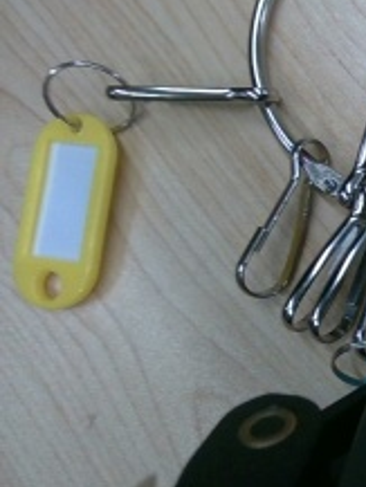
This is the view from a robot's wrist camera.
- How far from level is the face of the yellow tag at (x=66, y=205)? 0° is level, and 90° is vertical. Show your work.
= Normal (right, down, forward): (-0.52, -0.05, -0.85)
Up: (-0.51, -0.05, -0.86)
Result: 1°
